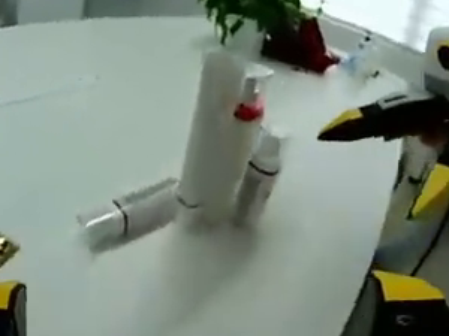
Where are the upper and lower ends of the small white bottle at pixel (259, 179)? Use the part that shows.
(277, 133) and (240, 225)
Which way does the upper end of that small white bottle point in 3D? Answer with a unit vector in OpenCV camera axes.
(0.26, -0.81, -0.52)
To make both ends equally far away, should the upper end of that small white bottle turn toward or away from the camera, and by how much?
Turn it away from the camera by 32 degrees.
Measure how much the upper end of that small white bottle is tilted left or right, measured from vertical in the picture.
Right by 22 degrees.
